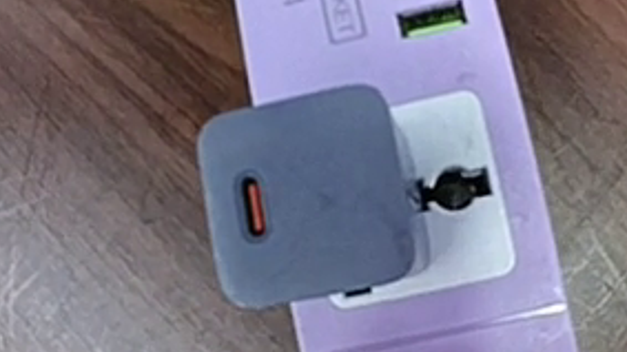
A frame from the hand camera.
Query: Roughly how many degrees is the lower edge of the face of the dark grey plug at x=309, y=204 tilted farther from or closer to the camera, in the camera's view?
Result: 5 degrees closer.
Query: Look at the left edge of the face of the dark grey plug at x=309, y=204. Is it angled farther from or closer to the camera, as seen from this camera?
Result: Farther.
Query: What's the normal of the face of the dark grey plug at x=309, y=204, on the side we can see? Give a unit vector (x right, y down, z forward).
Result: [-0.21, -0.11, -0.97]
